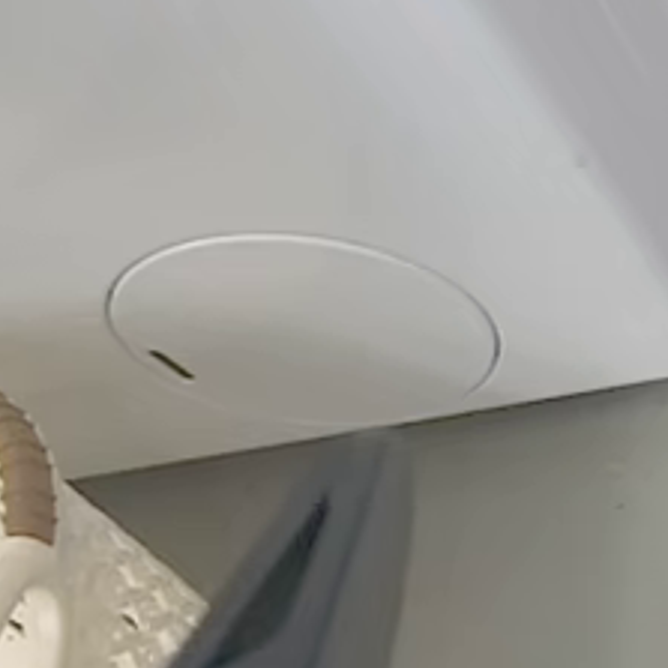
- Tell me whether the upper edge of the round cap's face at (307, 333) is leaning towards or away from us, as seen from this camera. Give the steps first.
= Normal (right, down, forward): [-0.12, 0.88, -0.47]
Result: Towards us
